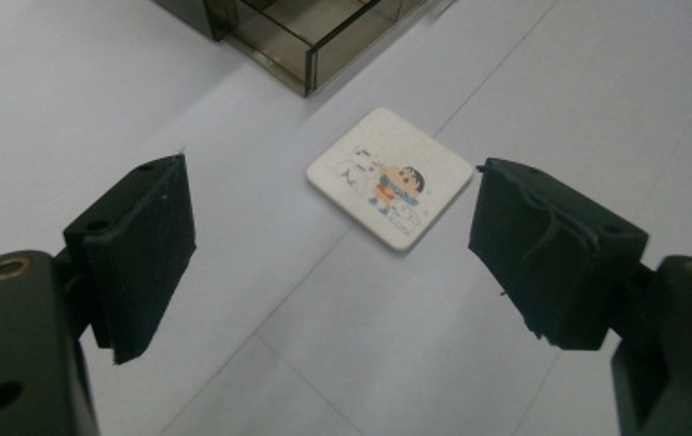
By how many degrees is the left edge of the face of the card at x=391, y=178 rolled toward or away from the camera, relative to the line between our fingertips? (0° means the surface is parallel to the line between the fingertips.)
away by 2 degrees
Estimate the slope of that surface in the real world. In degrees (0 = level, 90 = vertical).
1 degree
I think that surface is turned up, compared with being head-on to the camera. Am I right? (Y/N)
Y
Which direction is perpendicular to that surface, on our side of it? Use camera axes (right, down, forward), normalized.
[0.05, -0.45, -0.89]
